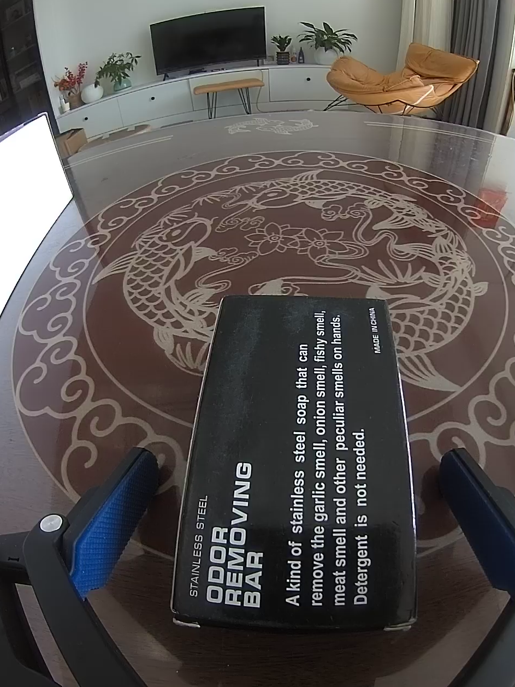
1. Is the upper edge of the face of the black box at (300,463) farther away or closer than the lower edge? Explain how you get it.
Normal (right, down, forward): [-0.08, -0.62, -0.78]
Result: Farther away.
